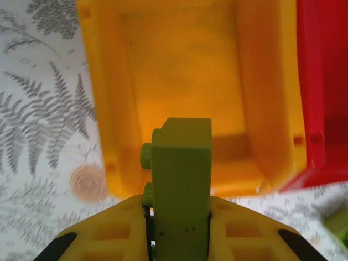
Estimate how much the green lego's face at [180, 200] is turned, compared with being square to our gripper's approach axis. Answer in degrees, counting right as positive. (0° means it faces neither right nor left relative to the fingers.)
-6

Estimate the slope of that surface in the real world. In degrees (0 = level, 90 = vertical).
10 degrees

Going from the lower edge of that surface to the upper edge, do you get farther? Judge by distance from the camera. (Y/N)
N

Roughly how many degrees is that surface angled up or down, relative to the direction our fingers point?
up by 9 degrees

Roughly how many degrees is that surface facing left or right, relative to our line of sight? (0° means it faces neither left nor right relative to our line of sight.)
left by 5 degrees

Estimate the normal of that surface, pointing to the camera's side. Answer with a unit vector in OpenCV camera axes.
x=-0.10, y=0.30, z=-0.95

